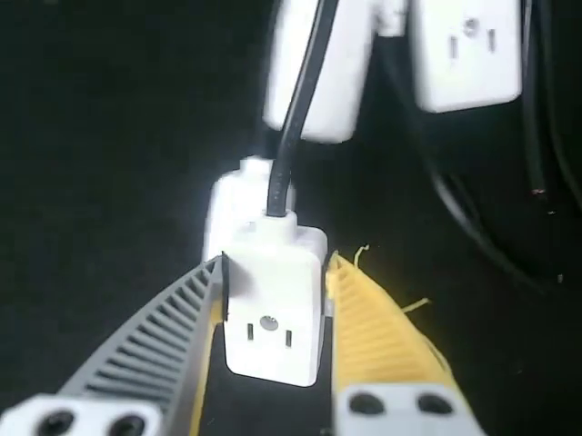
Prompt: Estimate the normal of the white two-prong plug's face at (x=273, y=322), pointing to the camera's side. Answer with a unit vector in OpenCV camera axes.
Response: x=-0.19, y=0.34, z=-0.92

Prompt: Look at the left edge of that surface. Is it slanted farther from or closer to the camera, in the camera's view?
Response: Farther from the camera.

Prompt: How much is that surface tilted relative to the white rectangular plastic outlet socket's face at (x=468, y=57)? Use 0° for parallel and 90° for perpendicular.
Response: 6°.

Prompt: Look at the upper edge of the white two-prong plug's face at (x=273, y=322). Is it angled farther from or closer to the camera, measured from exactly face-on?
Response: Closer to the camera.

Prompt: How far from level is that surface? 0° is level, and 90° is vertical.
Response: 7°.

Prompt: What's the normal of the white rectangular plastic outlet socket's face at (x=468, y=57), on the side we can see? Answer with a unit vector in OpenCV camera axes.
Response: x=-0.09, y=0.29, z=-0.95

